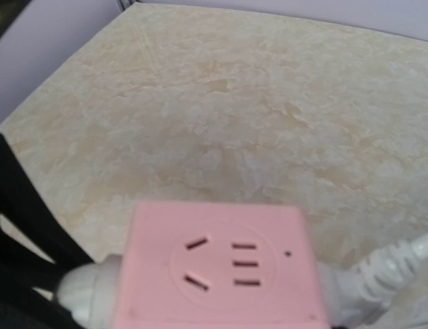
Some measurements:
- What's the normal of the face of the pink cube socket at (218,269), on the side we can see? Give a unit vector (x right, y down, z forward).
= (0.04, -0.77, -0.64)
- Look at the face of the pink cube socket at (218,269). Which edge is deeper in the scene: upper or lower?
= Upper
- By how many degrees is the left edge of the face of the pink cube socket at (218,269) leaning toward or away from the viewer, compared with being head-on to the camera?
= 3 degrees toward
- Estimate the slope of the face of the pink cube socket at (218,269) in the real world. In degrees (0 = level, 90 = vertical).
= 19 degrees
